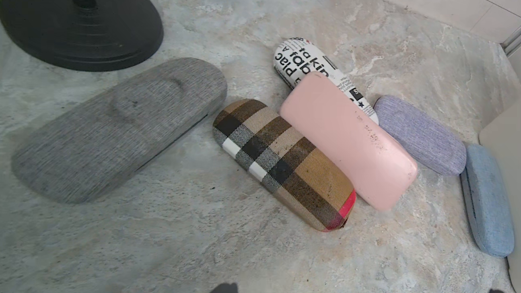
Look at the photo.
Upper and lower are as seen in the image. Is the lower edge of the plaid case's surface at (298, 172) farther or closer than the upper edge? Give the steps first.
Normal (right, down, forward): x=0.01, y=-0.32, z=-0.95
Result: Closer.
